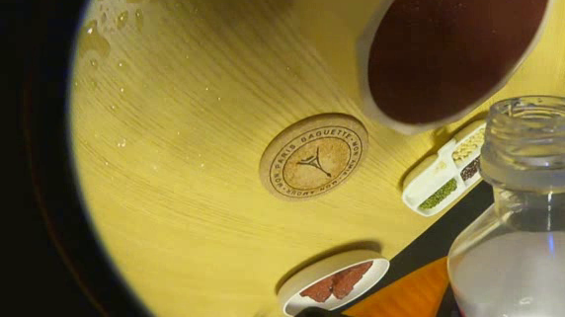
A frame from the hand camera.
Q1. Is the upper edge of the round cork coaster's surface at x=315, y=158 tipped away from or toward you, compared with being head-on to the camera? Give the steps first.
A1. Normal (right, down, forward): x=0.39, y=0.63, z=-0.67
Result: Toward

